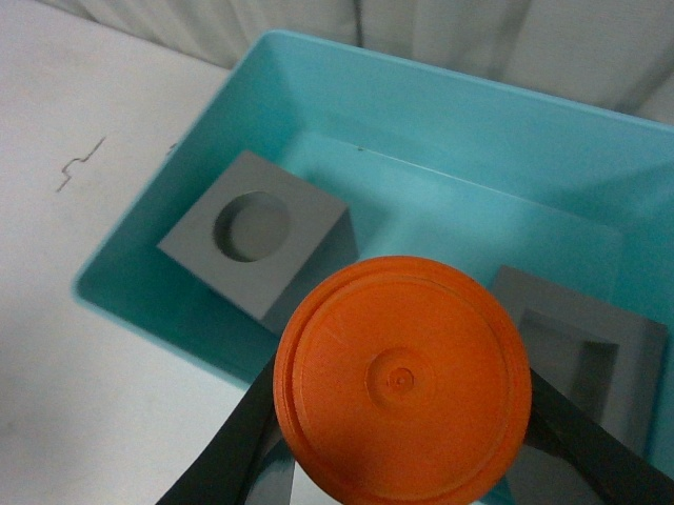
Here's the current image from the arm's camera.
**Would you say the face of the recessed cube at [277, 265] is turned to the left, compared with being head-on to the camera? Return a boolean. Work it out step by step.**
Normal (right, down, forward): x=-0.09, y=-0.44, z=-0.90
Result: True

